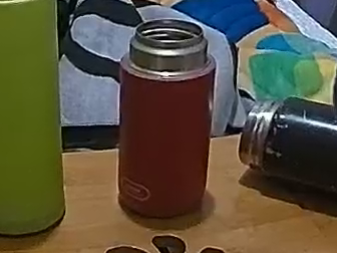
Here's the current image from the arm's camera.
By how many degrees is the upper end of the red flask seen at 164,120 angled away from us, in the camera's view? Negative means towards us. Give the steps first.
Ends: upper 171,18; lower 155,220
Axis, lower to upper (right, down, forward): [0.06, -0.91, -0.41]
Result: -24

